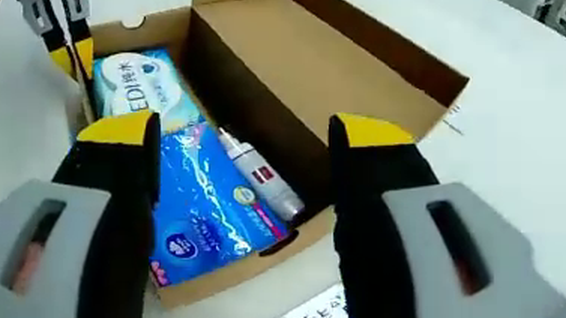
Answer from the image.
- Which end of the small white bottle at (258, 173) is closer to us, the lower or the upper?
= the lower end
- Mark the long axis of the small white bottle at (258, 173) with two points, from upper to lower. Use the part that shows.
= (221, 128) and (297, 216)
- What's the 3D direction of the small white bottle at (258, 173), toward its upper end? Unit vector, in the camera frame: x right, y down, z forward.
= x=-0.62, y=-0.68, z=0.38
